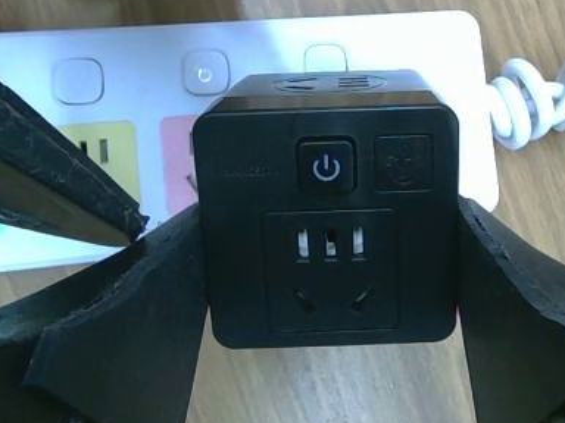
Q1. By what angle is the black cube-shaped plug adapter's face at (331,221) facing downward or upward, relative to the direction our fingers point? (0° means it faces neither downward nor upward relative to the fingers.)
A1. 37° up

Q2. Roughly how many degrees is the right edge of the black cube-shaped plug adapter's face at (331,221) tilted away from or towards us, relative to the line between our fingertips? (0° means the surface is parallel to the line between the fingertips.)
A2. 2° away

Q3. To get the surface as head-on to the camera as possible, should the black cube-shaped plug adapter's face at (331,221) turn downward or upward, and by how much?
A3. turn it 21° up

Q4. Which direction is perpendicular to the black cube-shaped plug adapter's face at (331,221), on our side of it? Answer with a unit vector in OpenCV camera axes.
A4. x=-0.09, y=0.35, z=-0.93

